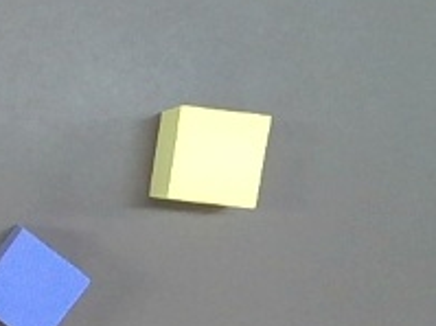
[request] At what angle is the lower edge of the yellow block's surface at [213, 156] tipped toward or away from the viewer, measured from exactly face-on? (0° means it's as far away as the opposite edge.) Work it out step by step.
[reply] Normal (right, down, forward): [0.22, 0.01, -0.97]
Result: 0 deg
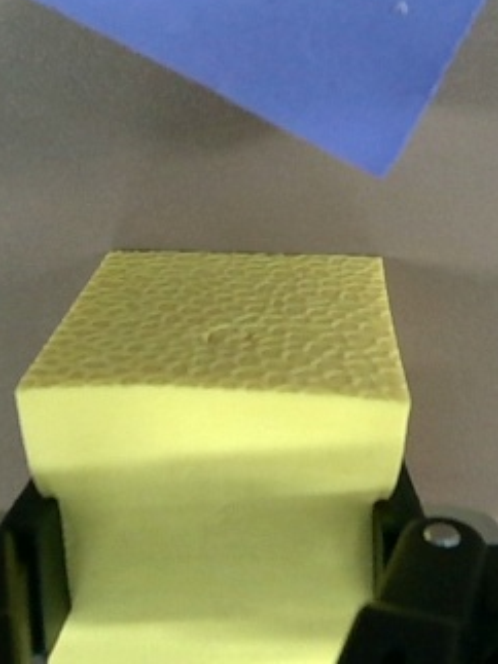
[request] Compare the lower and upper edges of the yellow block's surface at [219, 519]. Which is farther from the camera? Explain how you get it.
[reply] Normal (right, down, forward): [-0.04, 0.44, -0.89]
Result: the lower edge
